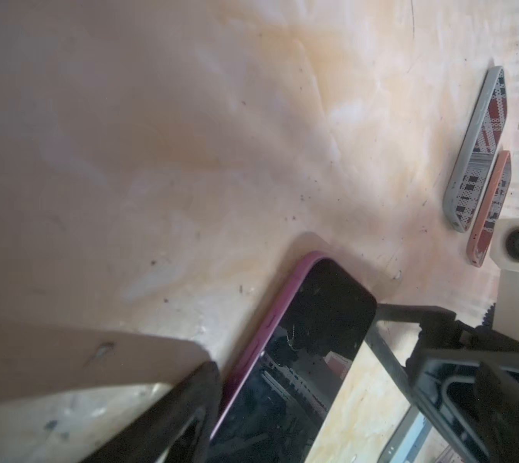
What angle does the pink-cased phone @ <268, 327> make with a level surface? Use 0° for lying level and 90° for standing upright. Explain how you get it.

Ends: lower <204, 434>; upper <315, 247>
Axis, upper to lower (right, down, forward): x=-0.56, y=0.82, z=-0.13
Up: x=0.52, y=0.22, z=-0.83
Result: 0°.

